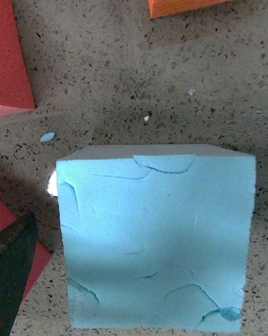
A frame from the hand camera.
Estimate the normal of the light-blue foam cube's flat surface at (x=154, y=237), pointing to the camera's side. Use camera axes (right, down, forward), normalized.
(0.01, 0.14, -0.99)
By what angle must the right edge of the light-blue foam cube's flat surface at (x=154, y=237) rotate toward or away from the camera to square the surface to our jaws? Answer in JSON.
{"turn": "away", "degrees": 2}
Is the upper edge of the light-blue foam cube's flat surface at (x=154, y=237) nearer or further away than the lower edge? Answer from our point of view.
nearer
